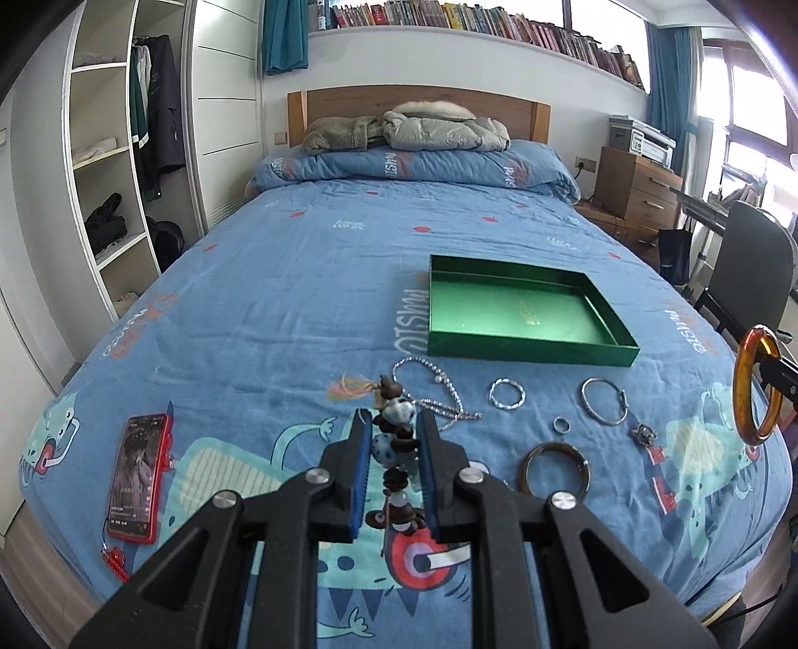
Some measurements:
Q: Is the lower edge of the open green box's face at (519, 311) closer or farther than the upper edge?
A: Closer
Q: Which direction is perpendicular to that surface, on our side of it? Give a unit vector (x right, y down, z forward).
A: (0.02, -0.80, -0.61)
